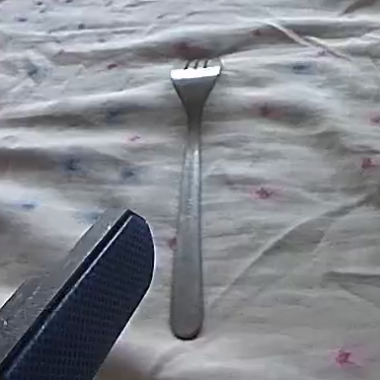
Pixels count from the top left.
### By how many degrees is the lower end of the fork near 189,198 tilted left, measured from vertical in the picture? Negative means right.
2

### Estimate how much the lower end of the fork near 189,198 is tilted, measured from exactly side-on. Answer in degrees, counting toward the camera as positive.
44

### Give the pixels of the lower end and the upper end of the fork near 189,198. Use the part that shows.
189,339 and 198,57

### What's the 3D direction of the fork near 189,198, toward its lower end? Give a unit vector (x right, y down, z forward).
[-0.04, 0.74, -0.67]

